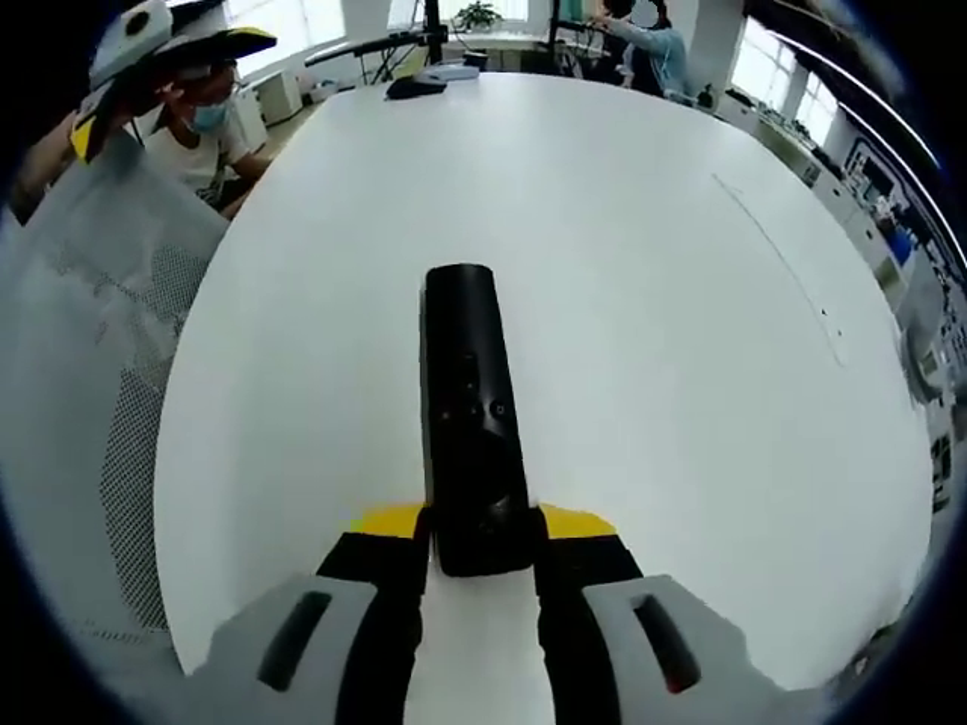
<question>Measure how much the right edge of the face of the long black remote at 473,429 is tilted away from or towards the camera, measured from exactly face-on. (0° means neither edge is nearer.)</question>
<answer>2 degrees towards</answer>
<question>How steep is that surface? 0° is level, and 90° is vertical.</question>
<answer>3 degrees</answer>
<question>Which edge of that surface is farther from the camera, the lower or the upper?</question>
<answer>upper</answer>
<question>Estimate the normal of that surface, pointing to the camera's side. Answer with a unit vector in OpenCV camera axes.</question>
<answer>x=0.00, y=-0.40, z=-0.91</answer>
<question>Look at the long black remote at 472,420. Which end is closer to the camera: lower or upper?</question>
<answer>lower</answer>
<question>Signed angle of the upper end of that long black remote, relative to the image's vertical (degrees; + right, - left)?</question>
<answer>-7</answer>
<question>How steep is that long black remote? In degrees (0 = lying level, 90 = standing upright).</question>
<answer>2 degrees</answer>
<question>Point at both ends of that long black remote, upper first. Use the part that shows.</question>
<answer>455,265 and 491,574</answer>
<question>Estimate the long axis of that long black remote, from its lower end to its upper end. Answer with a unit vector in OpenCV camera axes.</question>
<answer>x=-0.12, y=-0.90, z=0.41</answer>
